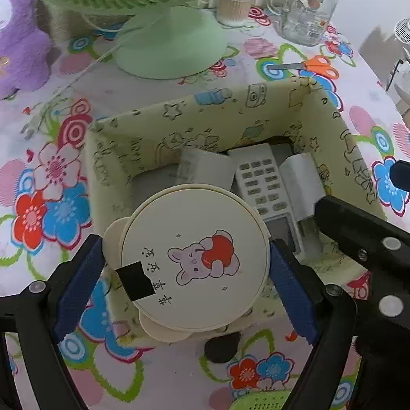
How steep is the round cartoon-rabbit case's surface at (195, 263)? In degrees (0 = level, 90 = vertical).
6°
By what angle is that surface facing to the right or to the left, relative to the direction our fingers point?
2° left
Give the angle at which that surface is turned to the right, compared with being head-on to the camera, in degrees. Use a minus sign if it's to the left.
2
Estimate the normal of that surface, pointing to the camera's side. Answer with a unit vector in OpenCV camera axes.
[0.07, -0.14, -0.99]
